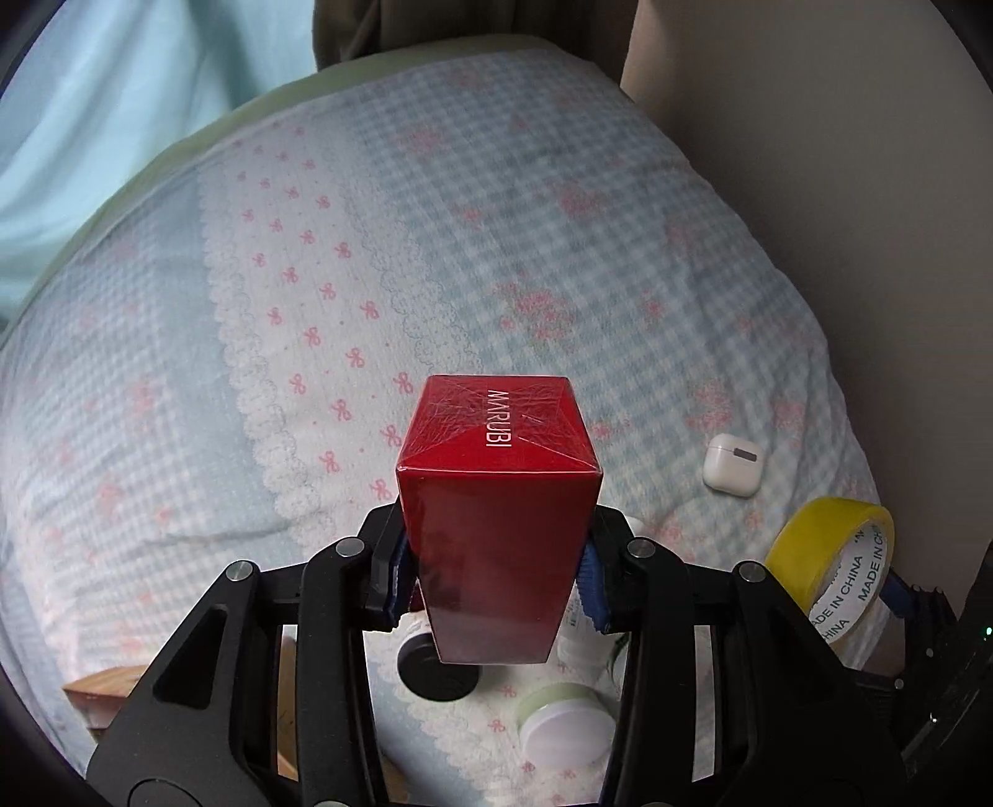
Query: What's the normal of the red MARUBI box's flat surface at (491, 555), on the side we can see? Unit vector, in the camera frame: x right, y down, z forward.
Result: [0.00, 0.48, -0.88]
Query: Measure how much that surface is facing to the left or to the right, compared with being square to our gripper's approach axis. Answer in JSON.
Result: {"direction": "left", "degrees": 1}
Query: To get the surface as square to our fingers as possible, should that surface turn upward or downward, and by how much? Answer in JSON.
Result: {"turn": "up", "degrees": 10}
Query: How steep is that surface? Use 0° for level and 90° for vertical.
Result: 38 deg
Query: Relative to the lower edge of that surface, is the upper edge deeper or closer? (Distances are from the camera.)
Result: closer
